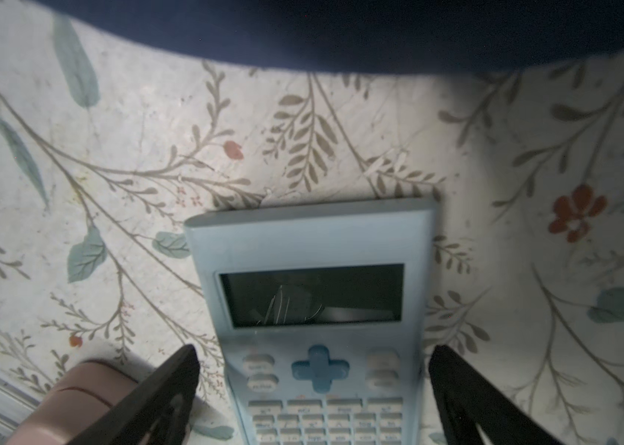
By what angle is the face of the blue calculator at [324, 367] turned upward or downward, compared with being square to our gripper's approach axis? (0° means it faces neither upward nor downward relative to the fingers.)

5 degrees upward

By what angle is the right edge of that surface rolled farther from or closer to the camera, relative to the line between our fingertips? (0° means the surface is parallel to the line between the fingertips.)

2 degrees closer to the camera

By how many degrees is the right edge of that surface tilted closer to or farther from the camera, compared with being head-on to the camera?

1 degree closer to the camera

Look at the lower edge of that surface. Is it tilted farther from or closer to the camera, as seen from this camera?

farther from the camera

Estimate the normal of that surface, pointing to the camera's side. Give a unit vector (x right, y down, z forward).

[-0.05, 0.40, -0.92]

